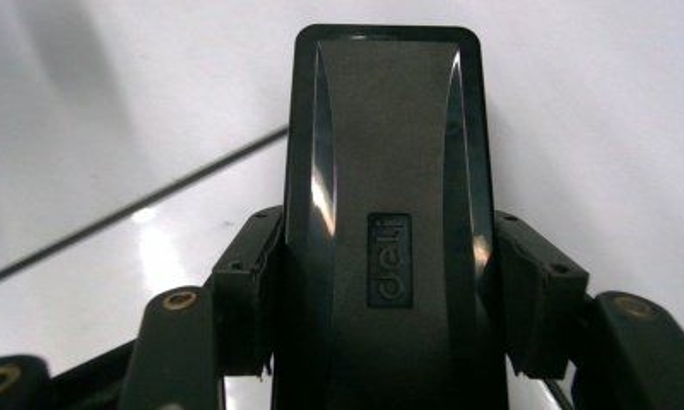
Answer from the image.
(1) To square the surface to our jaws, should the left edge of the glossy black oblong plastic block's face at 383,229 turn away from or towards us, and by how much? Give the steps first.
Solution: Normal (right, down, forward): x=-0.03, y=-0.24, z=-0.97
Line between the fingertips: x=1.00, y=0.01, z=0.00
Result: Turn it towards us by 2 degrees.
